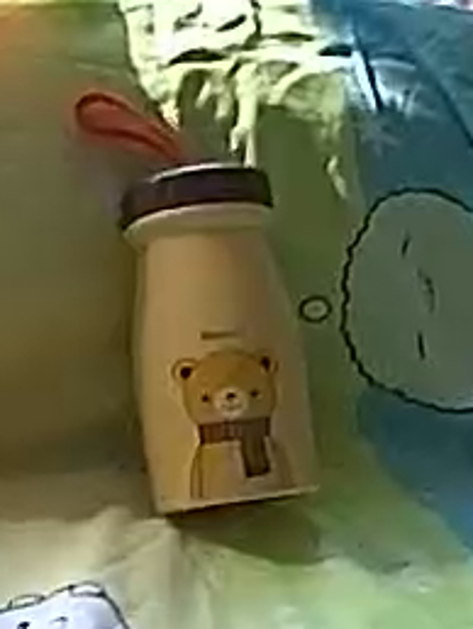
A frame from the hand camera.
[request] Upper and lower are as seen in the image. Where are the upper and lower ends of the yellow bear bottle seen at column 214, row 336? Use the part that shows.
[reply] column 191, row 162 and column 238, row 510
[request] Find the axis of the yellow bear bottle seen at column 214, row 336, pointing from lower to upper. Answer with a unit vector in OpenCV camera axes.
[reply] x=-0.13, y=-0.96, z=0.25
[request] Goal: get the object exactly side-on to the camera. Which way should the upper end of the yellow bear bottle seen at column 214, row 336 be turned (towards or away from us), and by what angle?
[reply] Turn it 14 degrees towards us.
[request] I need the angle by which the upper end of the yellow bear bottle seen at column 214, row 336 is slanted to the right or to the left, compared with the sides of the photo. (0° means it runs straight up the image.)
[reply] 8 degrees left.
